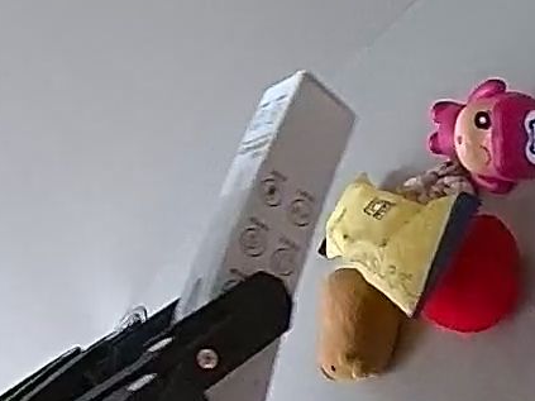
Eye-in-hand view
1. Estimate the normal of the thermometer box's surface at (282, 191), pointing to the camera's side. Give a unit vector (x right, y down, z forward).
(0.40, -0.17, -0.90)
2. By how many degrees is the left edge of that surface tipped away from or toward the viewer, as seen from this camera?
Toward the viewer by 25 deg
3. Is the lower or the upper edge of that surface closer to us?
The lower edge
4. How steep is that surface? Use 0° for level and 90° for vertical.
81 deg
